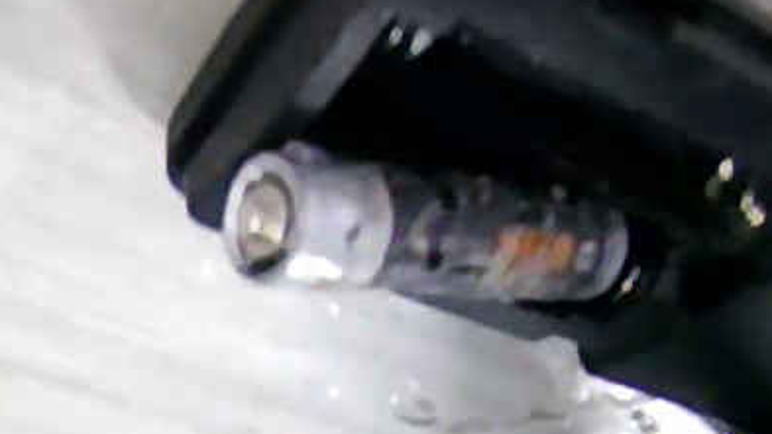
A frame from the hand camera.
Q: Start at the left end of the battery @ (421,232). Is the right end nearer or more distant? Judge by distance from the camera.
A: More distant
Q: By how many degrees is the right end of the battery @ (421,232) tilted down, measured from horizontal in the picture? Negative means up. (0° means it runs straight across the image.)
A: 8
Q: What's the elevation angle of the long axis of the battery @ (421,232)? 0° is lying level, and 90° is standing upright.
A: 6°
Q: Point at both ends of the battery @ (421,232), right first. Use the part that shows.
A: (628,263) and (225,204)
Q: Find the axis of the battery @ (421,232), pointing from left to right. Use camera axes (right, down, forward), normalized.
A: x=0.82, y=0.15, z=0.55
